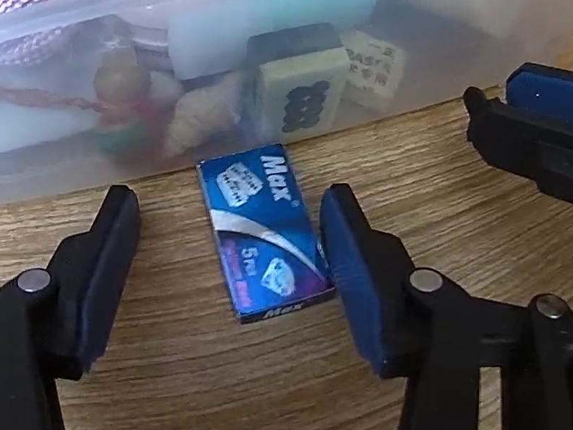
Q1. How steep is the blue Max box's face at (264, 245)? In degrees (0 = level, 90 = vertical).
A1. 2 degrees

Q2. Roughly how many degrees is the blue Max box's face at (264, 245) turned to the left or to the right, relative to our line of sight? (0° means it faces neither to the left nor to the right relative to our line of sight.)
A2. To the right by 5 degrees

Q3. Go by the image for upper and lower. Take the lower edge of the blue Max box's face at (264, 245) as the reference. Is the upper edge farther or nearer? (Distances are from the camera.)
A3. Farther

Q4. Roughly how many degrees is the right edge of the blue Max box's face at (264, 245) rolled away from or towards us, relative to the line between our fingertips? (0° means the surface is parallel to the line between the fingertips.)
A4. Away from us by 1 degree

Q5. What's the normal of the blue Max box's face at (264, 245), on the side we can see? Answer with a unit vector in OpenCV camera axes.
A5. [0.13, -0.37, -0.92]

